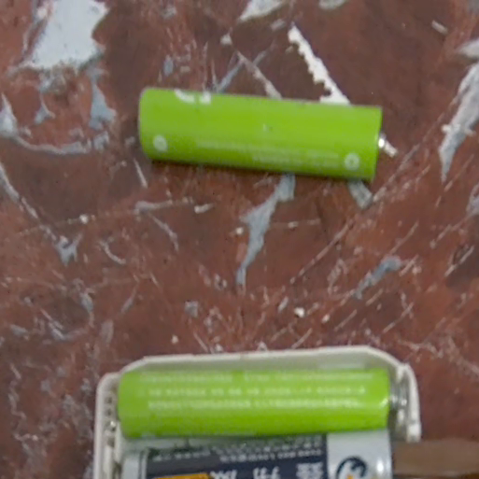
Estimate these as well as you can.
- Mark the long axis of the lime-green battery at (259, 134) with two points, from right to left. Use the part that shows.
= (378, 149) and (138, 120)
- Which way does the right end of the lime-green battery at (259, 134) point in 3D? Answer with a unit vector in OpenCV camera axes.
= [0.98, 0.10, -0.16]
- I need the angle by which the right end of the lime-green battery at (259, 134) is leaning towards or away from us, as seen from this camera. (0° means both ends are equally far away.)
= Towards by 8 degrees.
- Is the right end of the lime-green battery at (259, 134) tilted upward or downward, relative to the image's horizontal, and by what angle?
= Down by 7 degrees.
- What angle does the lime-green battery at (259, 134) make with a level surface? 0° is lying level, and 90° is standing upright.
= 1 degree.
